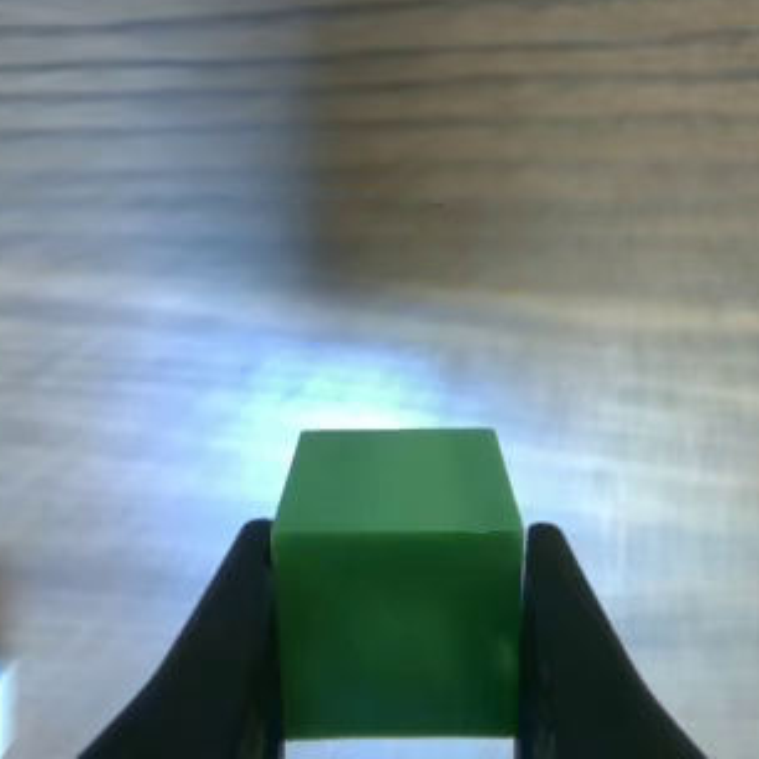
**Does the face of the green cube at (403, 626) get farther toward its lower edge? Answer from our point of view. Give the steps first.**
Normal (right, down, forward): x=0.00, y=0.19, z=-0.98
Result: Yes.

